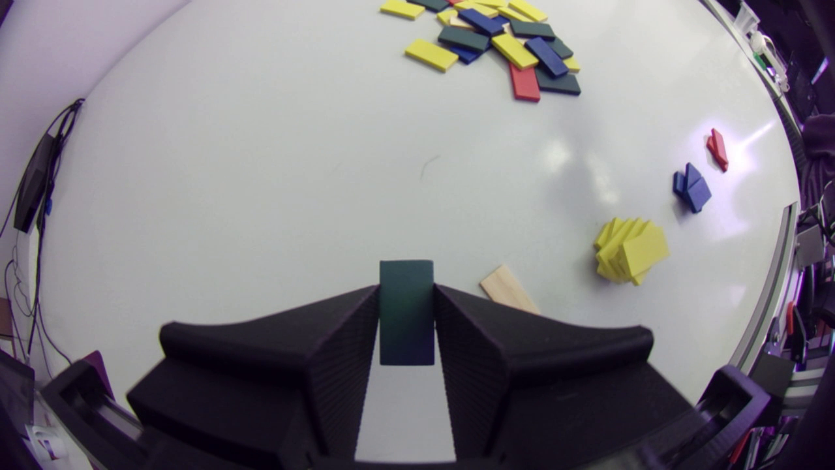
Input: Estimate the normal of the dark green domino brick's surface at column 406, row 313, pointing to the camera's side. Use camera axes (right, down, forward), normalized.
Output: (0.03, -0.12, -0.99)
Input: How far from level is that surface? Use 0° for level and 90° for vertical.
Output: 7 degrees
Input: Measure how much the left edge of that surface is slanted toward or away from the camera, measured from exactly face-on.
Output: 0 degrees
